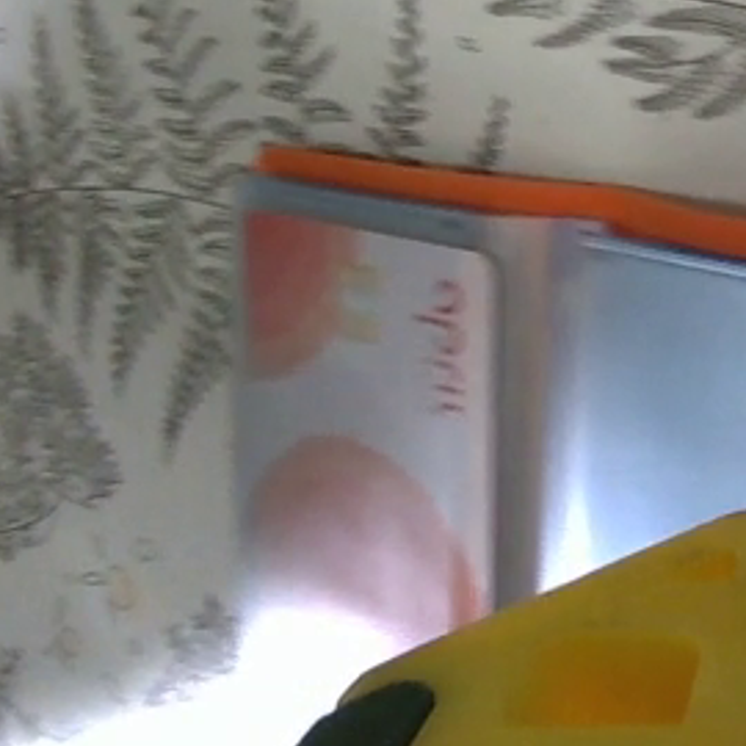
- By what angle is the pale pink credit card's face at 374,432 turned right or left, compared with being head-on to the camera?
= Left by 54°
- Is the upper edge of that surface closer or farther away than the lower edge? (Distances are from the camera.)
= Closer
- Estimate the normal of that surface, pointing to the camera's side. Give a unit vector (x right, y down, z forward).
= (-0.78, 0.23, -0.58)
